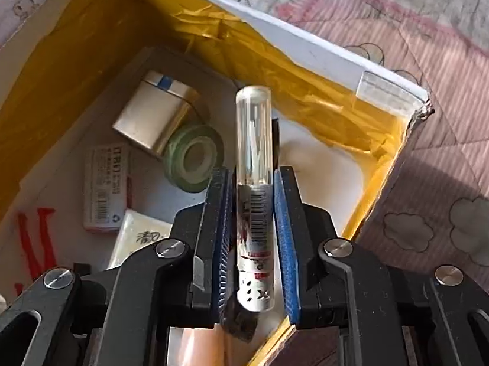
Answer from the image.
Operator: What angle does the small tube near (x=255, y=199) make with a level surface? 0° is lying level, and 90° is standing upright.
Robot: 11°
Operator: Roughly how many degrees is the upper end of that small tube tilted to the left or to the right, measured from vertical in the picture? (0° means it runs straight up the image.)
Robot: 0°
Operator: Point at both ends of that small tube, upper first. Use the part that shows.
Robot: (x=254, y=85) and (x=255, y=312)
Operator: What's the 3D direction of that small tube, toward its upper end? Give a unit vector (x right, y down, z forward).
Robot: (0.00, -1.00, 0.03)
